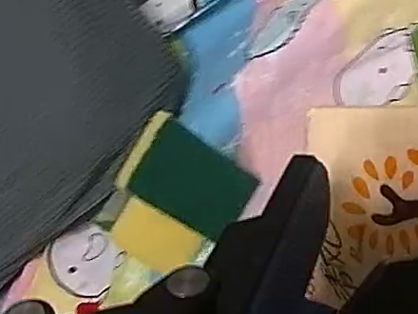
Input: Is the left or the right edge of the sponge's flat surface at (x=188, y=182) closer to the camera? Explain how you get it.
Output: Normal (right, down, forward): x=0.32, y=0.23, z=-0.92
Result: Left.
